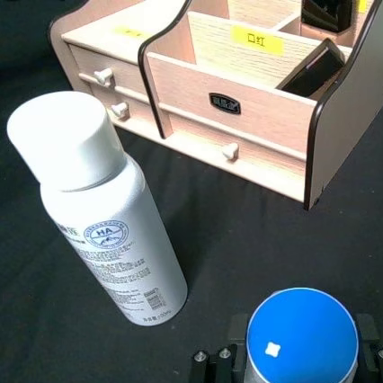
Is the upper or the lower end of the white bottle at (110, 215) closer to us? upper
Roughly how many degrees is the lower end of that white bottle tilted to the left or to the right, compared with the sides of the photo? 30 degrees right
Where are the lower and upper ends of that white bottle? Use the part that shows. (170, 318) and (41, 96)
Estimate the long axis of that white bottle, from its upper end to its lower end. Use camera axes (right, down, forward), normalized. x=0.23, y=0.75, z=0.63
